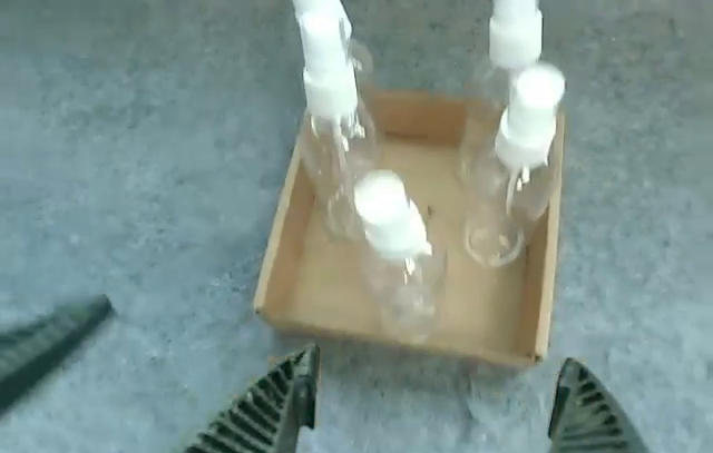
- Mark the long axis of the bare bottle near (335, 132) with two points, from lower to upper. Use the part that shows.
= (341, 241) and (327, 9)
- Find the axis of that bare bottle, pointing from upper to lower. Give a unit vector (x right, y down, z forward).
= (0.01, 0.59, 0.81)
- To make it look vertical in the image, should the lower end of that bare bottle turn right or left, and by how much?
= Turn it left by 4 deg
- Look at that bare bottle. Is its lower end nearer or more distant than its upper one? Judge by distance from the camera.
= More distant
